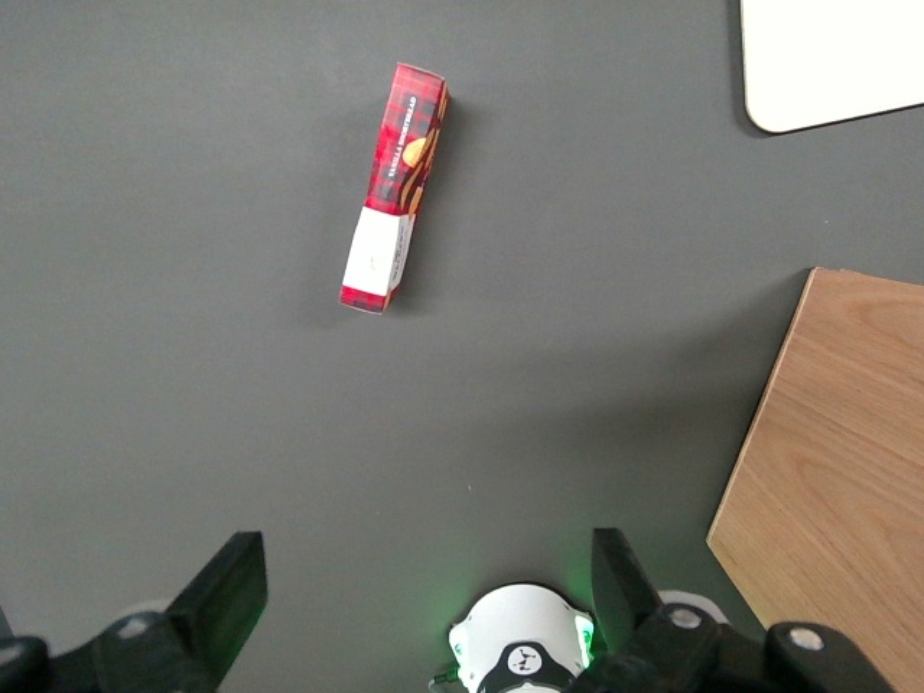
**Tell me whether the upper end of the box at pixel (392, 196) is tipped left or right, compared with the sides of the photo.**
right

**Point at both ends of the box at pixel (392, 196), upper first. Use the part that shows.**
(422, 70) and (365, 310)

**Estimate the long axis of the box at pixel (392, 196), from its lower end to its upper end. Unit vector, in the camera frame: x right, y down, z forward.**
(0.27, -0.93, -0.26)

